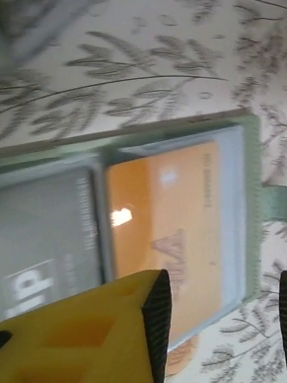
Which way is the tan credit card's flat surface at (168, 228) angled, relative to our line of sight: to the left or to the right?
Right
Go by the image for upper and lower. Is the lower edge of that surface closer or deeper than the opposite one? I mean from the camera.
Deeper
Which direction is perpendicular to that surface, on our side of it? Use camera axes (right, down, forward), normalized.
[0.56, 0.24, -0.79]
